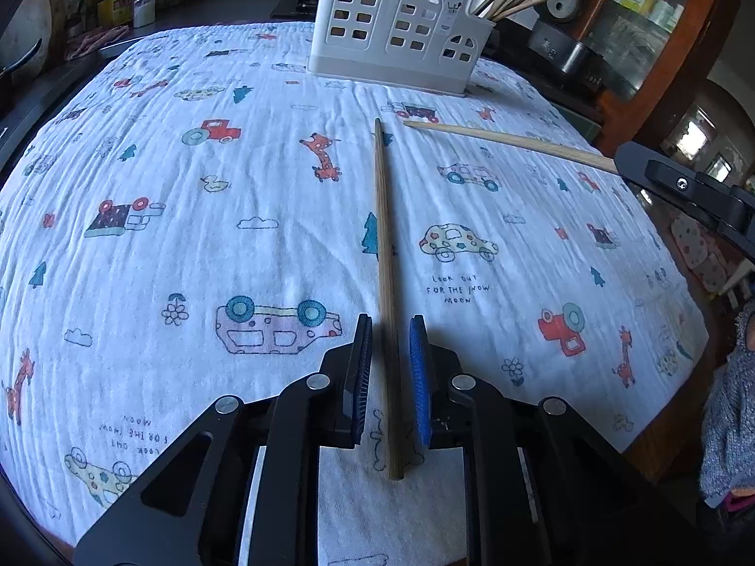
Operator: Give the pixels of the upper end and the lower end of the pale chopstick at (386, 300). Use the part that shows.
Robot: (379, 118) and (396, 479)
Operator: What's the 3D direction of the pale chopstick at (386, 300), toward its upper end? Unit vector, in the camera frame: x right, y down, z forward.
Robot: [-0.02, -0.88, 0.48]
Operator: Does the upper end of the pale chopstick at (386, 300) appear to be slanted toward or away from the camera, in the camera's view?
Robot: away
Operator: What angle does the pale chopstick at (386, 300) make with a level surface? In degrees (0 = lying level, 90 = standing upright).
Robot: 1°
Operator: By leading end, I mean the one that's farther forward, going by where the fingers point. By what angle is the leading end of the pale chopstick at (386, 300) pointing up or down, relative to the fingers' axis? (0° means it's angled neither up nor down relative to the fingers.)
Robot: up by 40°
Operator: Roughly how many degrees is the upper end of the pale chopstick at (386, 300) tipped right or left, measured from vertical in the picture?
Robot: left by 3°
